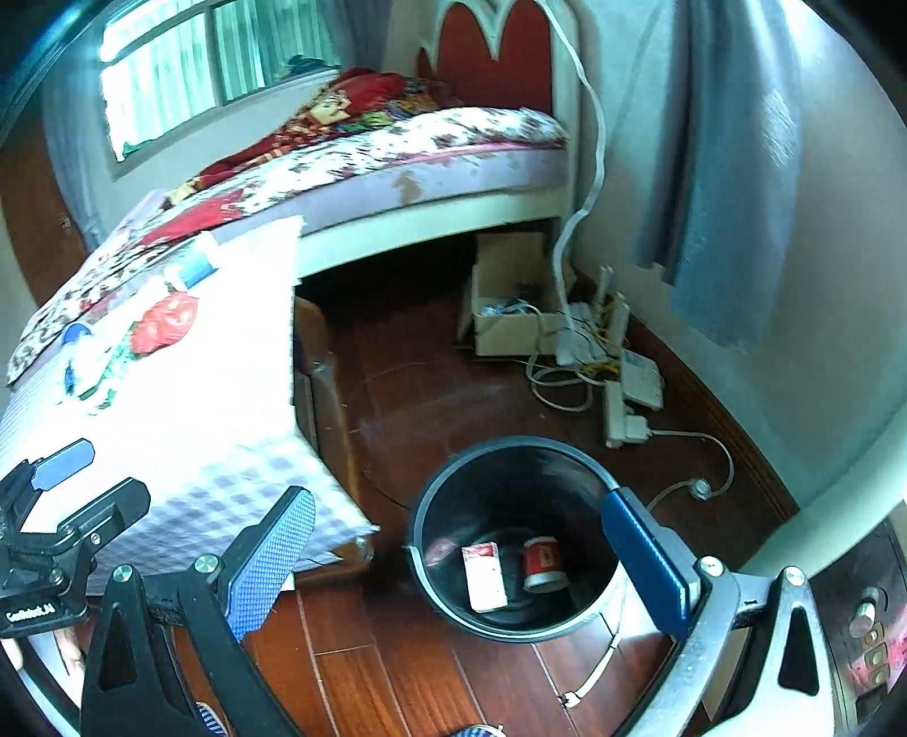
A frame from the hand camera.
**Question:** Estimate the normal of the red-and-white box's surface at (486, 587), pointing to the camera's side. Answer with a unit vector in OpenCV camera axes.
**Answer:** (-0.07, -0.69, -0.72)

